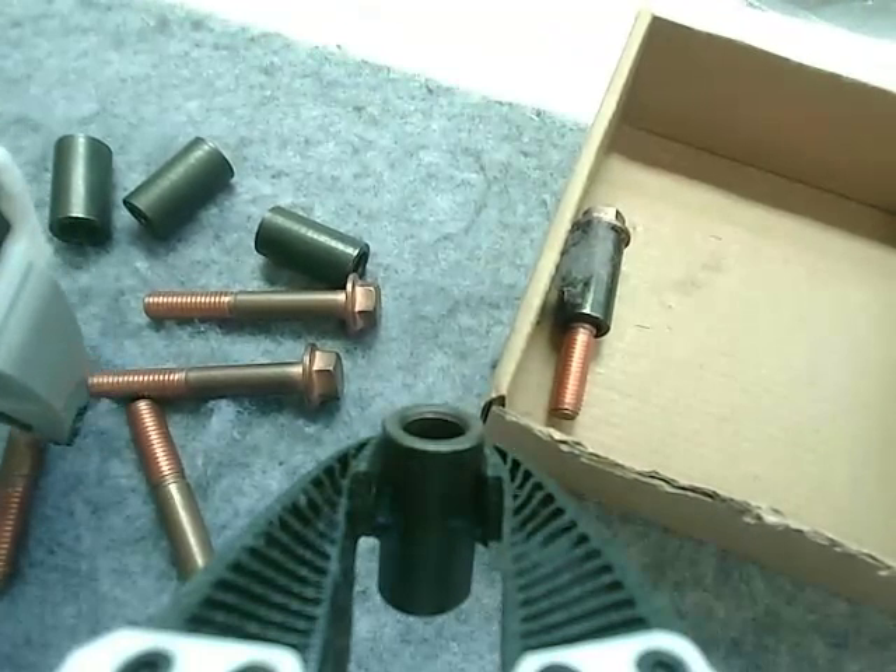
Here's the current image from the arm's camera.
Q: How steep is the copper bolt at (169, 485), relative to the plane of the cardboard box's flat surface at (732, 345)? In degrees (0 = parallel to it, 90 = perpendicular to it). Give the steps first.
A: Ends: upper (139, 399); lower (199, 572)
Axis, lower to upper (right, down, forward): x=-0.48, y=-0.78, z=0.40
Other normal: x=0.05, y=-0.41, z=-0.91
Result: 4°
